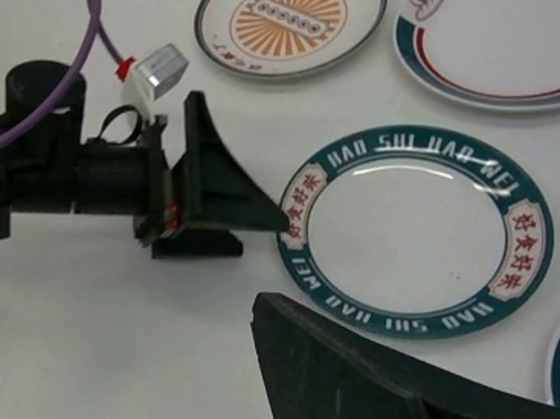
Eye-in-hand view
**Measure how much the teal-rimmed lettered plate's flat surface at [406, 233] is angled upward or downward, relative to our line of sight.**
29° up.

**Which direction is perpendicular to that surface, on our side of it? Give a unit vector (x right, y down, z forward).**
(-0.08, -0.52, -0.85)

